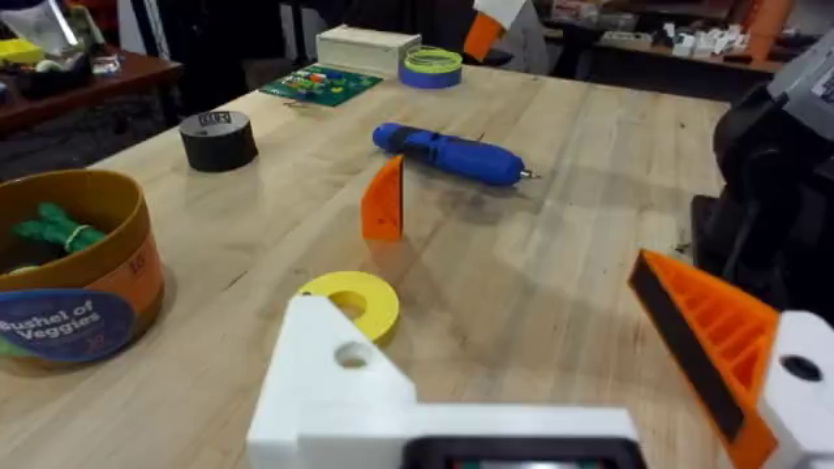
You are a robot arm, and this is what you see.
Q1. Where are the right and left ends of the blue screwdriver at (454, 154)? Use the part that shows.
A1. (535, 178) and (373, 131)

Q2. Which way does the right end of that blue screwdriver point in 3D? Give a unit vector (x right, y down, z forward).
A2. [0.83, 0.33, -0.45]

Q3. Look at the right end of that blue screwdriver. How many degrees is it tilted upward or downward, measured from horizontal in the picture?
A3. Downward by 16 deg

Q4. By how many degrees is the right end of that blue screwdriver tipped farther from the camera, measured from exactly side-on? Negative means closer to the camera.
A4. -26

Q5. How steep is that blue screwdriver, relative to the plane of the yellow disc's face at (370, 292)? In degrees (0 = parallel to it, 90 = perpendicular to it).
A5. 1 deg

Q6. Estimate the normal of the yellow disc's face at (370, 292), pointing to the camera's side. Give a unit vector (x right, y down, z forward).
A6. [0.02, -0.80, -0.60]

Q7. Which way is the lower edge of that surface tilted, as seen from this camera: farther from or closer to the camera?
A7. Closer to the camera

